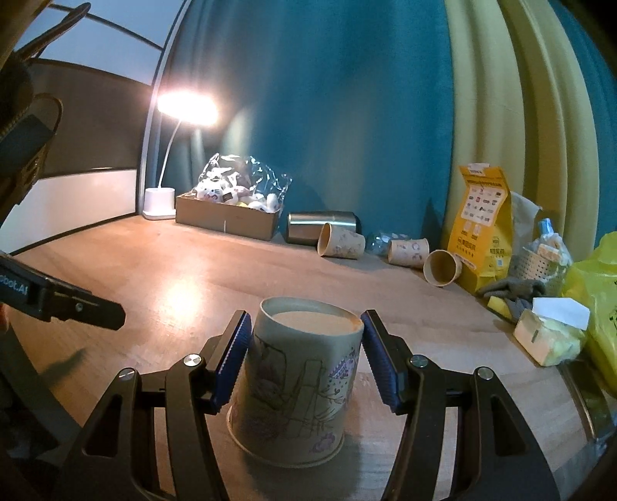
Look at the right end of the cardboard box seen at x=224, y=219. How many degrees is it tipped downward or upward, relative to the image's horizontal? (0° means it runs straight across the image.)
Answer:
12 deg down
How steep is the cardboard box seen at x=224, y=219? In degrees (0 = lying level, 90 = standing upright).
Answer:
3 deg
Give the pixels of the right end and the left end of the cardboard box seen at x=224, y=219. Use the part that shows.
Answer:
x=276, y=230 and x=173, y=208
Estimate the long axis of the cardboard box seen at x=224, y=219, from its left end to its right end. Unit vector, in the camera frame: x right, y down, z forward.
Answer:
[0.97, 0.23, 0.03]
